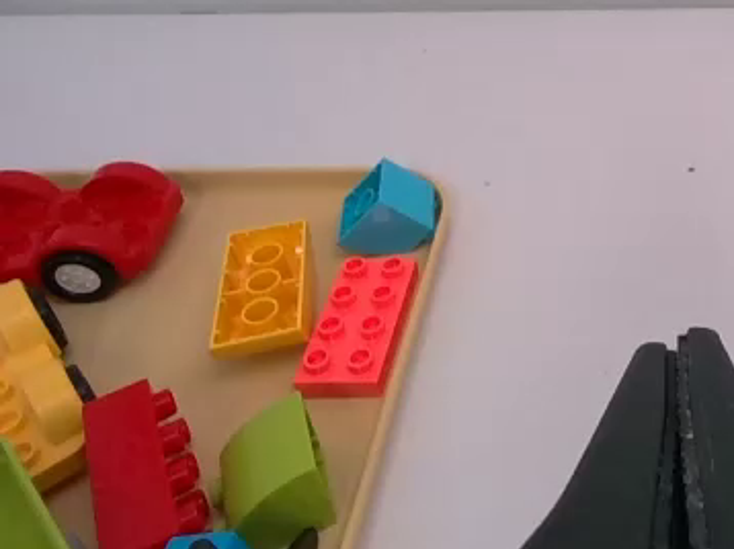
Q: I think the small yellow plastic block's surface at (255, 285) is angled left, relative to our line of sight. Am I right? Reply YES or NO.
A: YES
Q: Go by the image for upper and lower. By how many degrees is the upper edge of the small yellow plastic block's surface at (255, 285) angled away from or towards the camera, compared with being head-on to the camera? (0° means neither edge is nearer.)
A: Away from the camera by 45 degrees
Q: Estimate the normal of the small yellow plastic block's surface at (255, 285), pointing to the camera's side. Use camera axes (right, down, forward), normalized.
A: x=-0.23, y=-0.68, z=-0.70
